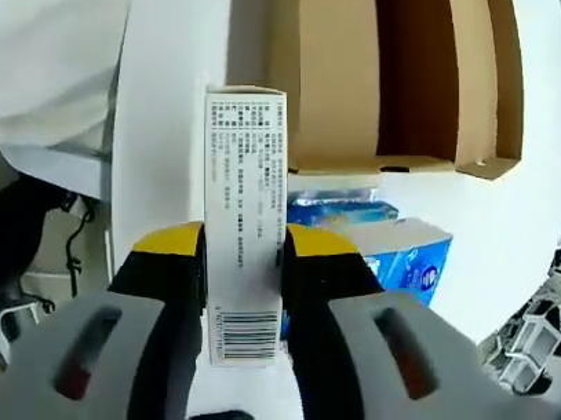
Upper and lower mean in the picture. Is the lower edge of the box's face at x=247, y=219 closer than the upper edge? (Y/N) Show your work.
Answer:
Normal (right, down, forward): (0.15, 0.21, -0.96)
Result: N
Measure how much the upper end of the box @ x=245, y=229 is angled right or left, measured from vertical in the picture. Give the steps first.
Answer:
Ends: upper x=243, y=88; lower x=246, y=367
Result: Left by 1°.
